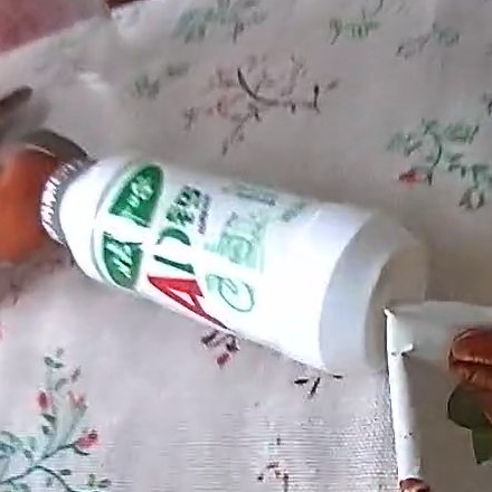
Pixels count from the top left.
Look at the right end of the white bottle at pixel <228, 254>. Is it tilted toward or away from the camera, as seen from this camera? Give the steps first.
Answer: Ends: right <416, 319>; left <42, 192>
Axis, left to right (right, down, forward): x=0.79, y=0.26, z=-0.56
Result: Toward.
